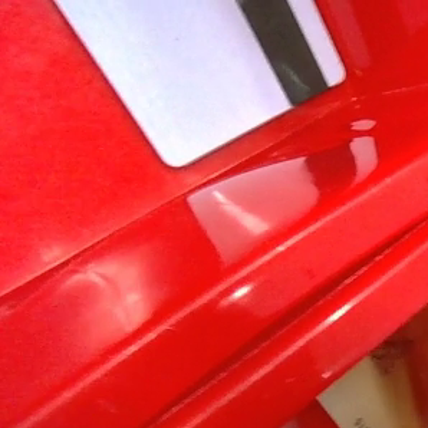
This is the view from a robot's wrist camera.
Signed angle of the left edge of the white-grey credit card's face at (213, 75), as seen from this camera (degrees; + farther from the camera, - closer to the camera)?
-19

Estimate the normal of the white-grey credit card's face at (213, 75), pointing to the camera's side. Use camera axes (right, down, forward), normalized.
x=0.31, y=0.04, z=-0.95

